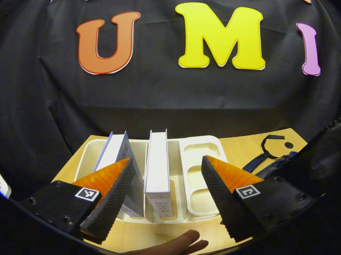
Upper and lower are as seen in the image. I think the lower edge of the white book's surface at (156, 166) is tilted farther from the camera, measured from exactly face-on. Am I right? Nope
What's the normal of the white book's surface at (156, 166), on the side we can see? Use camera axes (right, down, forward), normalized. [-0.01, -0.84, -0.55]
